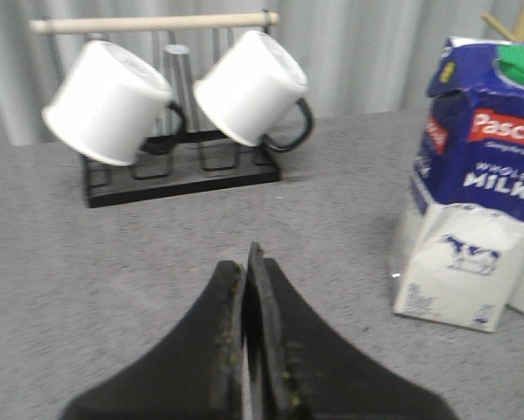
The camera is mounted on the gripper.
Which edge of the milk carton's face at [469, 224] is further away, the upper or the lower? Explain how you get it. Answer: Normal (right, down, forward): [-0.24, 0.55, -0.80]
Result: the lower edge
